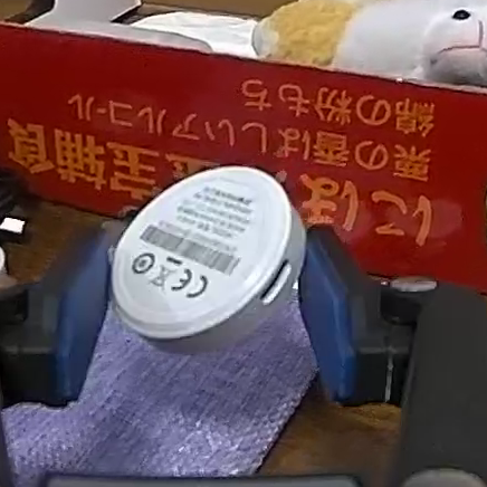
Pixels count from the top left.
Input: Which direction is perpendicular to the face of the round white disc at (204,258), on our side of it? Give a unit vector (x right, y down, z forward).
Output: (-0.24, -0.62, -0.74)
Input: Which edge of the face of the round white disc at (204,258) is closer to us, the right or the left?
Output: The right edge.
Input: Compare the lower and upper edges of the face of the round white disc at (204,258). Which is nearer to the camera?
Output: The lower edge.
